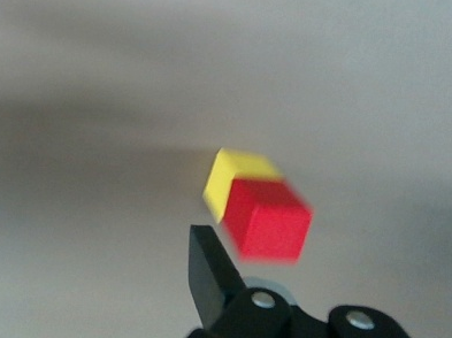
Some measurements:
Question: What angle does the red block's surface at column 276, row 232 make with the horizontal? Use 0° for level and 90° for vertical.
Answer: 3°

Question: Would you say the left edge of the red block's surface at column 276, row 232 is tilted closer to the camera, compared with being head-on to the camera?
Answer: yes

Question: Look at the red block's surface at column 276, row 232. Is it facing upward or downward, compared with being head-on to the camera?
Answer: down

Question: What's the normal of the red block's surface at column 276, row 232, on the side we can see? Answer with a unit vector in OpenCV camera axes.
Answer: x=0.26, y=0.48, z=-0.84

